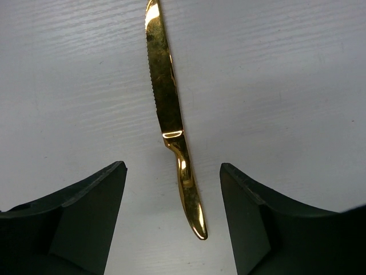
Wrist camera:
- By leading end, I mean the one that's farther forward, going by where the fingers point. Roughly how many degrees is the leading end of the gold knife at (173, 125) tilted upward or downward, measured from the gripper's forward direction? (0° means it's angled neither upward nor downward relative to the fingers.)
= 59° upward
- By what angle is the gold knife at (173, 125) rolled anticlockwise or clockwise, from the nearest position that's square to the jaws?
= 14° anticlockwise
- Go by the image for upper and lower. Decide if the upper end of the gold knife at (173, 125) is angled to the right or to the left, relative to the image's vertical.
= to the left
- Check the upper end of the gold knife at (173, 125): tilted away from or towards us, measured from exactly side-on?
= towards us
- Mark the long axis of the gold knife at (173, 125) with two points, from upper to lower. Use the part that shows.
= (145, 1) and (199, 240)
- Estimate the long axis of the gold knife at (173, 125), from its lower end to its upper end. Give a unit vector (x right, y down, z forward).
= x=-0.20, y=-0.93, z=-0.31
